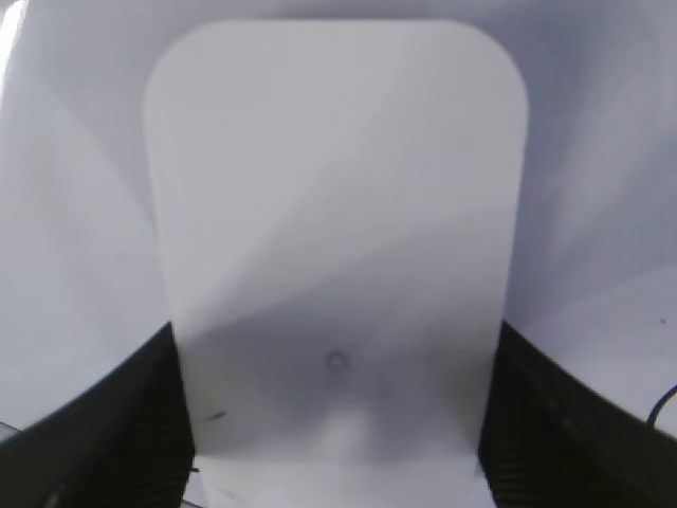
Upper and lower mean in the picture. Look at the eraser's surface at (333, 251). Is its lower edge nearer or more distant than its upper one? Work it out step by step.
Normal (right, down, forward): x=-0.01, y=0.40, z=-0.92
Result: More distant.
